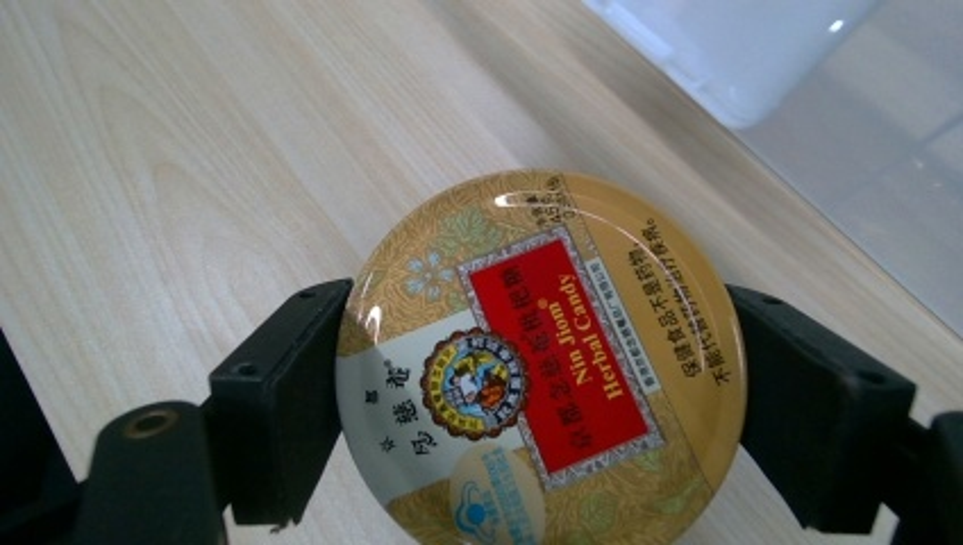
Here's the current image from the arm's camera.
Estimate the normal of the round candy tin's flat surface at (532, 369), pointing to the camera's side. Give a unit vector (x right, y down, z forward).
x=-0.03, y=-0.23, z=-0.97
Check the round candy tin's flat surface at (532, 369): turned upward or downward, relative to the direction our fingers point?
upward
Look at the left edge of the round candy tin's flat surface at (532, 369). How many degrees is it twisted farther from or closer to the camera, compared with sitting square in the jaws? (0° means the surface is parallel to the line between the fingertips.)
2 degrees farther from the camera
